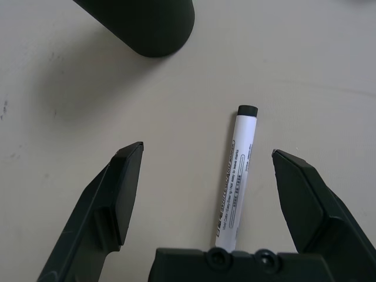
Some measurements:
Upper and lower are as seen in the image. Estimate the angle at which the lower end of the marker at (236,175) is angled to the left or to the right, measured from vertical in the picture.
10° left.
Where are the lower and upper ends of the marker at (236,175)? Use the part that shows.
(223,250) and (248,105)
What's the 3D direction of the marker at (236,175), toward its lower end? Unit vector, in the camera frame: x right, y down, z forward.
(-0.17, 0.99, -0.01)
